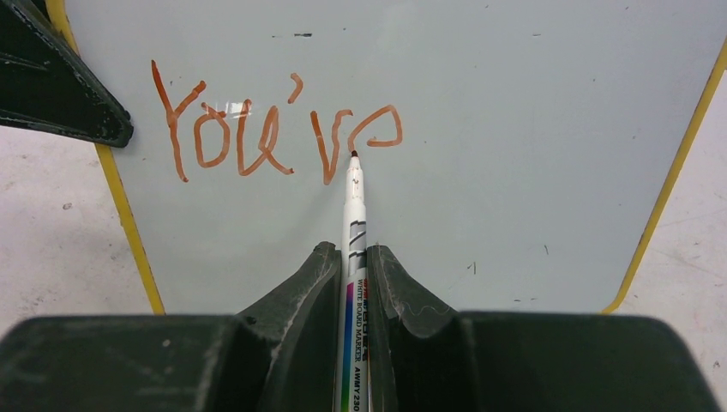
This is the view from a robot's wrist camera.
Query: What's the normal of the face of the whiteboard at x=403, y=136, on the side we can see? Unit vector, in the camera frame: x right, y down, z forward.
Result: [0.09, 0.46, -0.88]
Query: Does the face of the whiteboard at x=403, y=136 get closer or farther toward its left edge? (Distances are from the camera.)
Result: closer
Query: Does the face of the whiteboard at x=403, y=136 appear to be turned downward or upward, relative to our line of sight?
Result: down
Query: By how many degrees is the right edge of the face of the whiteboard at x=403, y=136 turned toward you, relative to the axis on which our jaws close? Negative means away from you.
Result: -4
